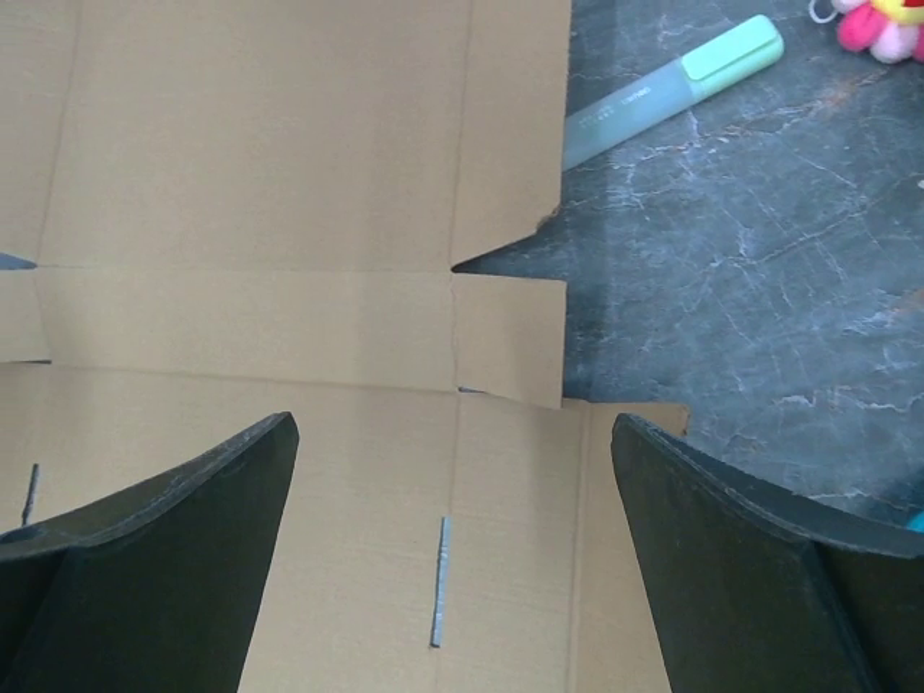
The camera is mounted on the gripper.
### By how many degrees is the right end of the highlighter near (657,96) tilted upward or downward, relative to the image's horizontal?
Up by 28°.

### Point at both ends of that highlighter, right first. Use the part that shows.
(780,32) and (554,150)

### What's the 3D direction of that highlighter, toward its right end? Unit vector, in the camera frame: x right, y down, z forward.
(0.88, -0.40, -0.26)

